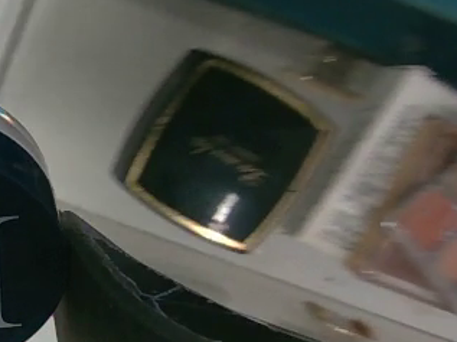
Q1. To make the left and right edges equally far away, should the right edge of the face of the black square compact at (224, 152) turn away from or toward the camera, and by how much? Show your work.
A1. Normal (right, down, forward): x=0.41, y=0.20, z=-0.89
Result: Turn it toward the camera by 24°

